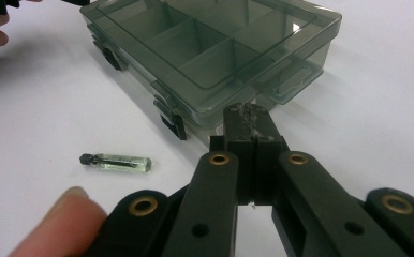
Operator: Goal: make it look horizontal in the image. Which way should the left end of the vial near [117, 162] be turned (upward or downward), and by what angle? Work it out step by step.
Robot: Ends: left [79, 158]; right [151, 166]
Result: Turn it 7° downward.
